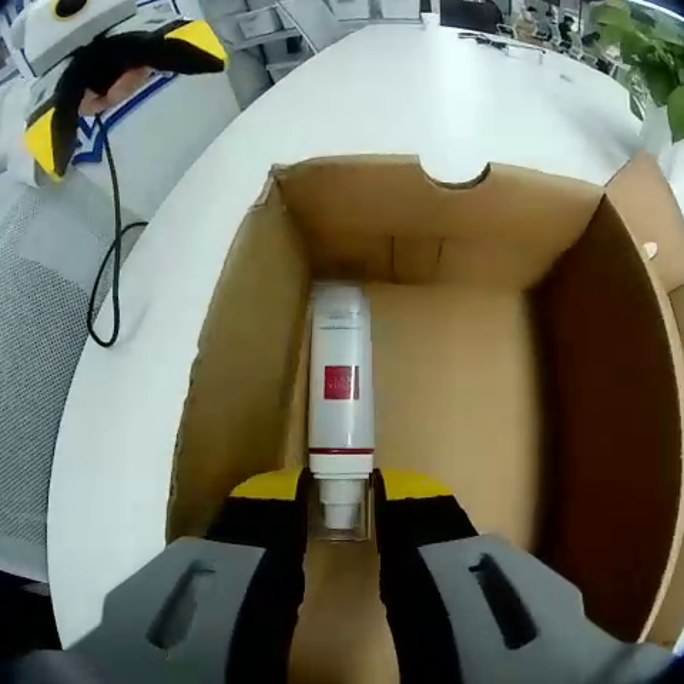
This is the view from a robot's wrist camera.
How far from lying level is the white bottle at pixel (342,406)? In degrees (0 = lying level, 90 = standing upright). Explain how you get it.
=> Ends: upper (342,282); lower (342,529)
Axis, lower to upper (right, down, forward): [0.00, -0.90, 0.43]
Up: [-0.15, -0.39, -0.91]
Result: 2 degrees
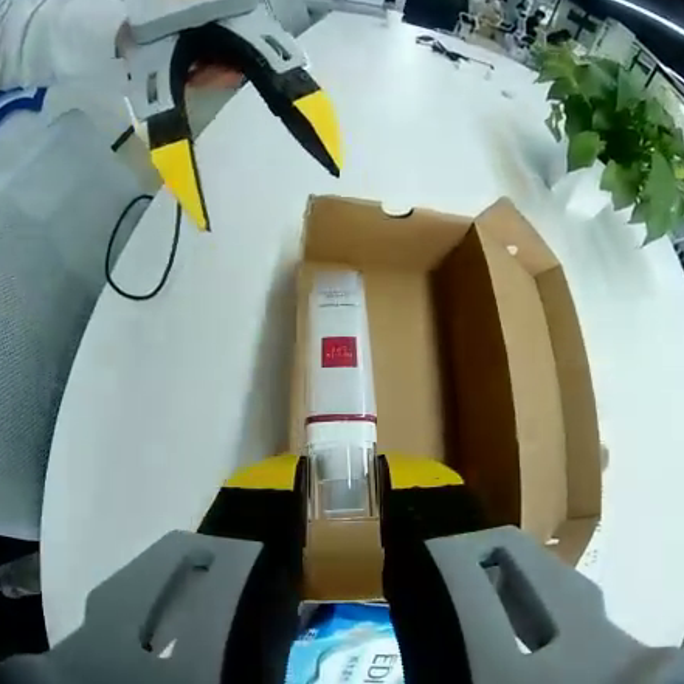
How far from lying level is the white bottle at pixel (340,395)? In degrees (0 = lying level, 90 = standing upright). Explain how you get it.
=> Ends: lower (345,518); upper (336,270)
Axis, upper to lower (right, down, forward): [0.03, 0.86, -0.51]
Up: [0.14, -0.37, -0.92]
Result: 9 degrees
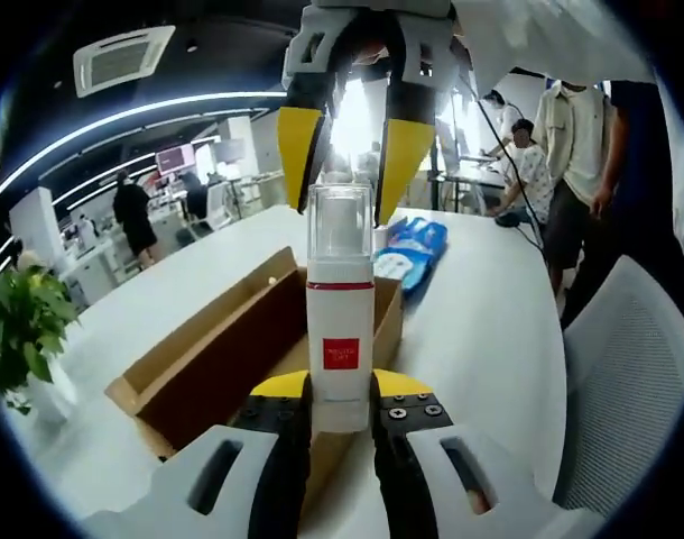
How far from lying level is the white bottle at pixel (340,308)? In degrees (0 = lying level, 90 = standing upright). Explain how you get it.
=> Ends: upper (341,184); lower (340,432)
Axis, lower to upper (right, down, forward): [0.00, -1.00, -0.09]
Up: [-0.13, -0.87, -0.48]
Result: 65 degrees
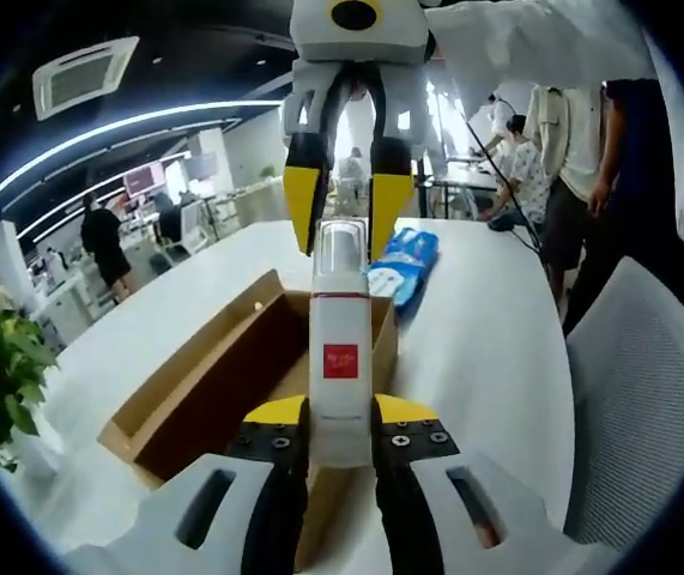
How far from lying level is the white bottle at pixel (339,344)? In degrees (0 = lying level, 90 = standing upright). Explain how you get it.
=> Ends: upper (339,219); lower (340,466)
Axis, lower to upper (right, down, forward): [-0.01, -0.94, 0.34]
Up: [-0.17, -0.85, -0.50]
Result: 39 degrees
